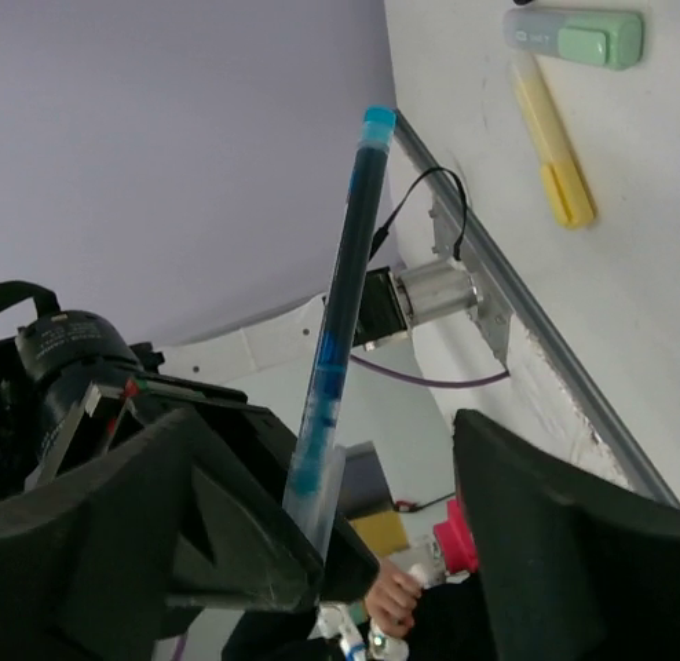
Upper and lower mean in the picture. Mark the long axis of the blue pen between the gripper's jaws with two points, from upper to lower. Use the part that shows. (382,107) and (296,553)
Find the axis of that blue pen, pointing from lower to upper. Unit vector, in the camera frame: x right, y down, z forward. [0.19, -0.97, 0.12]
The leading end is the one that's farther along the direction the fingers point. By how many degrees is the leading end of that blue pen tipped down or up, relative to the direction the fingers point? Up by 35°
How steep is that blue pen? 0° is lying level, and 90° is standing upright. 30°
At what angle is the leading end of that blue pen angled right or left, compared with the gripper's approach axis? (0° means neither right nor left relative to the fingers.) Right by 14°
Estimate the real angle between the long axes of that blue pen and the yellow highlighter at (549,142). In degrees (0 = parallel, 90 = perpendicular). 25°
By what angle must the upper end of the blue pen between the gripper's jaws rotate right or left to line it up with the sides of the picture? Turn it left by 11°
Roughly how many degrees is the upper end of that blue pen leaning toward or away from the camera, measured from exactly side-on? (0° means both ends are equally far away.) Away from the camera by 8°
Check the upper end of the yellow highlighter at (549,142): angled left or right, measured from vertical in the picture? Left
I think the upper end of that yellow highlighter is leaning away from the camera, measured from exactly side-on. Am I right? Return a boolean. True
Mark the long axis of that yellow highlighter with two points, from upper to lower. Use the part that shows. (518,52) and (578,228)
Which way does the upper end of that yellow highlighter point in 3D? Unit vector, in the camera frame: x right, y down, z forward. [-0.25, -0.96, 0.15]
